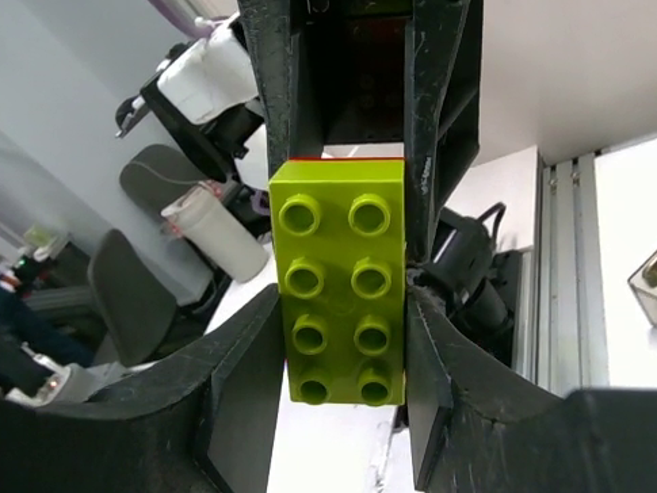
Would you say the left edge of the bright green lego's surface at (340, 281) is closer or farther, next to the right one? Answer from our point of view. farther
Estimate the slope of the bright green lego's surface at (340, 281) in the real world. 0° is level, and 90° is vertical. 75 degrees
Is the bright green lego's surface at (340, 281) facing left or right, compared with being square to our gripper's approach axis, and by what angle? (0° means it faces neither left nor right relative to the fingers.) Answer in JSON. {"direction": "left", "degrees": 6}
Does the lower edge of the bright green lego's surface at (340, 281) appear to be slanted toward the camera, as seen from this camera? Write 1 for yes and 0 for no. 0
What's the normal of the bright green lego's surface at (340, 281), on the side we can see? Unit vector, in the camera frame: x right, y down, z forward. (-0.16, 0.37, -0.91)
